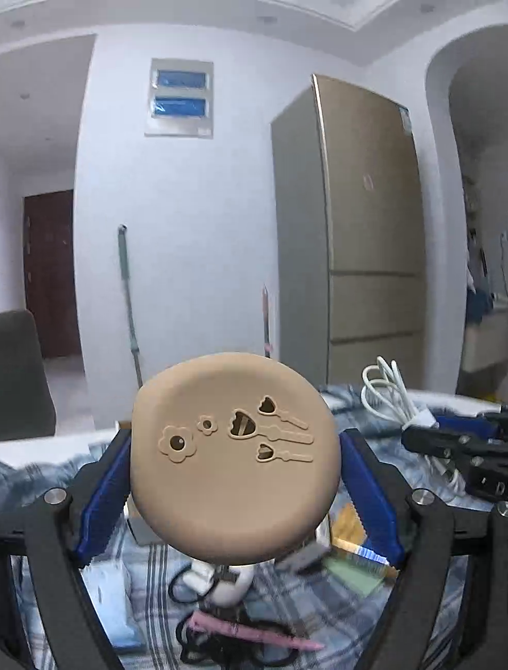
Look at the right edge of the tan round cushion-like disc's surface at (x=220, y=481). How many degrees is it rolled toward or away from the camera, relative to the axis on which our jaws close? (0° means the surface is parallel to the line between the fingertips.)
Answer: Away by 4°.
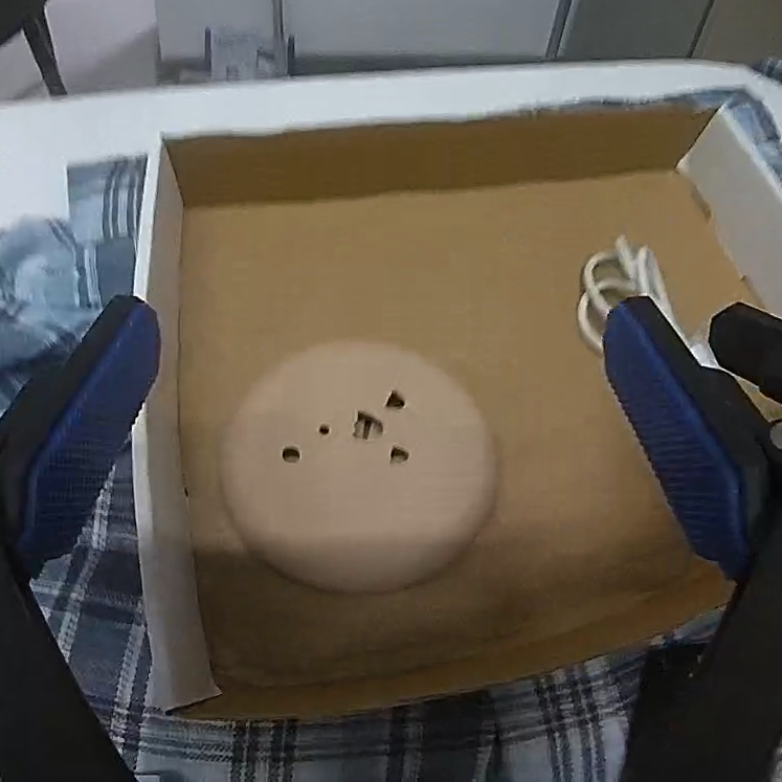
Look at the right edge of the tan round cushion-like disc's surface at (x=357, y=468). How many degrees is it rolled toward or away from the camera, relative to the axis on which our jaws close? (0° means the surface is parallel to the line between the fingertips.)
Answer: Away by 5°.
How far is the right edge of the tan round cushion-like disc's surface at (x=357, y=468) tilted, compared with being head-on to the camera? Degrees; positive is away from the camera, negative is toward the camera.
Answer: 4
